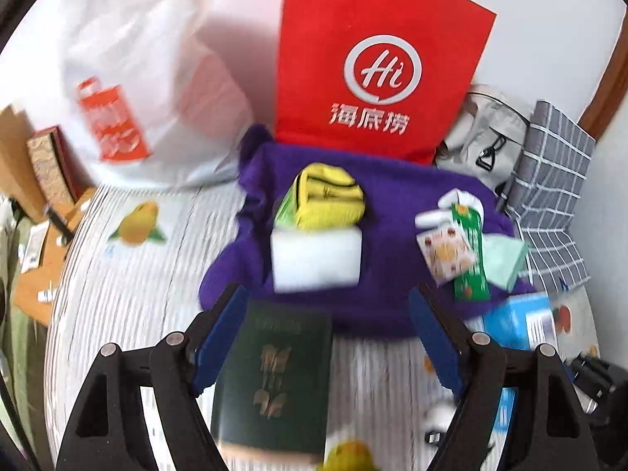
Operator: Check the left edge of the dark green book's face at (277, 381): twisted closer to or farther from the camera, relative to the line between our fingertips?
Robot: Closer
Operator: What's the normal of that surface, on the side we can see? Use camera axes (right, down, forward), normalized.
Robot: (0.12, -0.52, -0.85)
